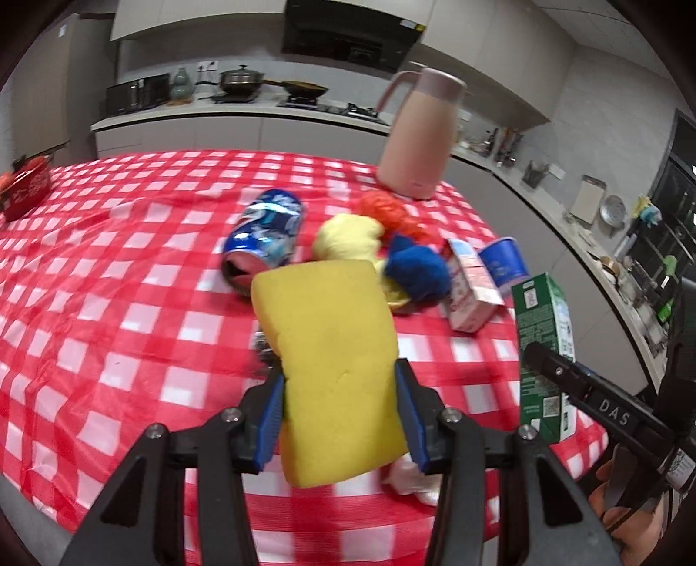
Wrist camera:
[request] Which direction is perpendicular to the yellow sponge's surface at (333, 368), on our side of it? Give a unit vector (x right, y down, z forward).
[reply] [0.30, -0.45, -0.84]
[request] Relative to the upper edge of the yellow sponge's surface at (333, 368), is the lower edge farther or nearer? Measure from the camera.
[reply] nearer
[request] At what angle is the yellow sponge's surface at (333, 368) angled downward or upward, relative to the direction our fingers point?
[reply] 40° up
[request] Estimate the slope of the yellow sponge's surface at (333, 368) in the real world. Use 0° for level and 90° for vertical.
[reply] 18°
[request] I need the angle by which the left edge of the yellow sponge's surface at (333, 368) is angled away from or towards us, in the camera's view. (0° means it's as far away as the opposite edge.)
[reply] 15° towards
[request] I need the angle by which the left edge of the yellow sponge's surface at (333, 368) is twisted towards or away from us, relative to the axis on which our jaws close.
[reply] 15° towards
